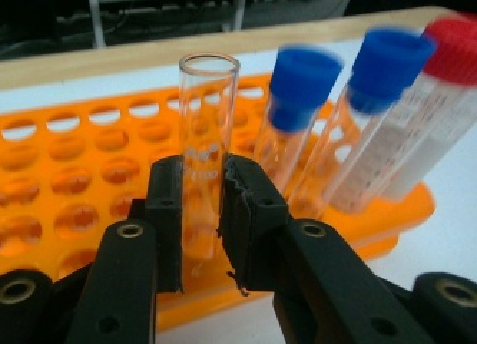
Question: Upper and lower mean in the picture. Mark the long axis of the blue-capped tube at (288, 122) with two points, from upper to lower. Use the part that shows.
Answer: (311, 47) and (266, 190)

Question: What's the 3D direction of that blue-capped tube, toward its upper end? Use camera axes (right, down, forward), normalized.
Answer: x=0.11, y=-0.61, z=-0.78

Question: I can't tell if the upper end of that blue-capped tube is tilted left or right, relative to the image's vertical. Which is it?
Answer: Right.

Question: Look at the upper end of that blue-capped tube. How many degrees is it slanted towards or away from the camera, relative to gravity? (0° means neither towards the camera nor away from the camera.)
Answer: Towards by 6°.

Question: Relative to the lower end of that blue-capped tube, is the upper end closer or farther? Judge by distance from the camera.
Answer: Closer.

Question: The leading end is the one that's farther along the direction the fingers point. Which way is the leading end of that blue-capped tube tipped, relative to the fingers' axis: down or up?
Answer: Down.

